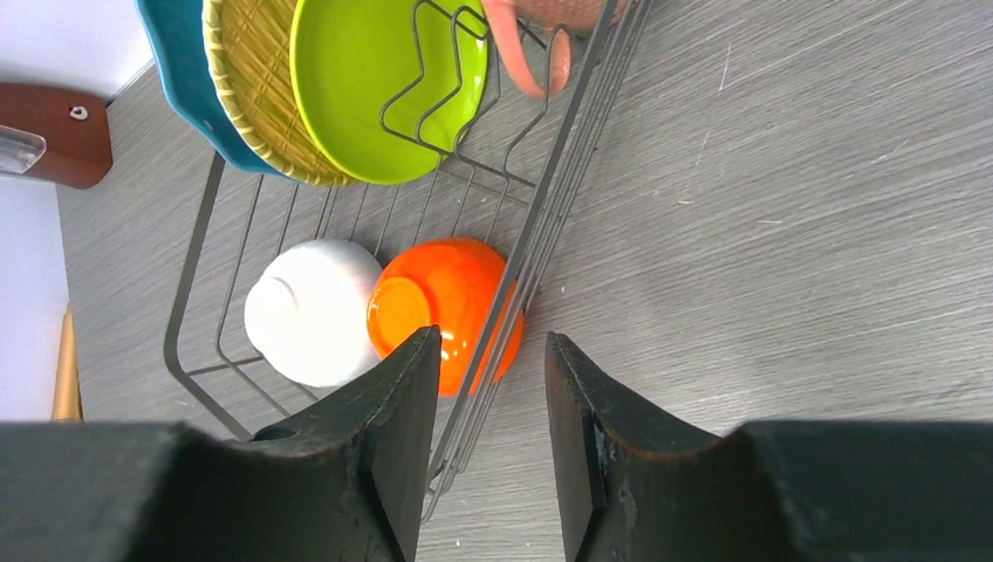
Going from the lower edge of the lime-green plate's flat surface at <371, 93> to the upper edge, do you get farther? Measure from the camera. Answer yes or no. no
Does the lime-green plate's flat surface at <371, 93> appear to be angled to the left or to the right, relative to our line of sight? right
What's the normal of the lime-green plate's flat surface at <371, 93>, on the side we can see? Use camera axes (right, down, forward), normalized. (0.75, 0.38, -0.54)
